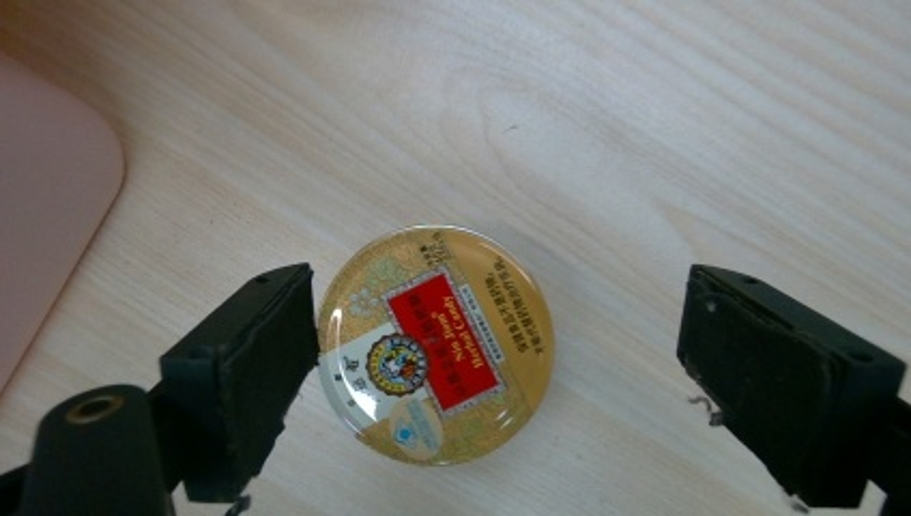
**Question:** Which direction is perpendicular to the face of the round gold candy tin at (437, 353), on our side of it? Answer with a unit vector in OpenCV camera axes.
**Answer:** [0.00, 0.04, -1.00]

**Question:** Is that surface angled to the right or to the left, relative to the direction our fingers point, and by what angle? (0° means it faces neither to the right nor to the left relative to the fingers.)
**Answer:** 1 degree left

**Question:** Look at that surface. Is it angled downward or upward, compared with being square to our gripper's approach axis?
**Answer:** up

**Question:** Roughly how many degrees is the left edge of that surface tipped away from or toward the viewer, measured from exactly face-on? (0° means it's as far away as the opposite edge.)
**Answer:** 2 degrees away

